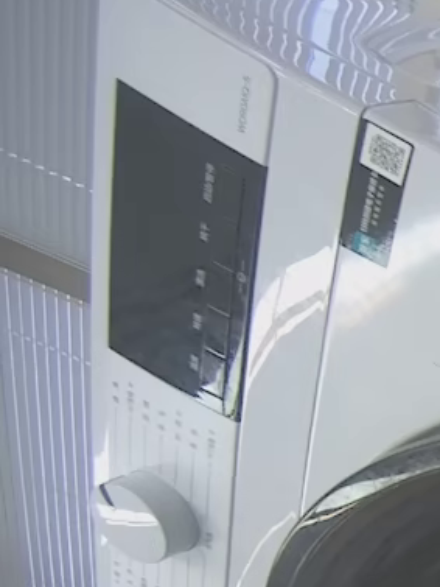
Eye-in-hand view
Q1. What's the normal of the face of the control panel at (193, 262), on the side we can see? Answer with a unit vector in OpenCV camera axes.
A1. x=-0.64, y=0.22, z=-0.74

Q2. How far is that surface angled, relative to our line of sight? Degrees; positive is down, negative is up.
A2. 15

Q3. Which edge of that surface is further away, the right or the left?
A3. the left edge

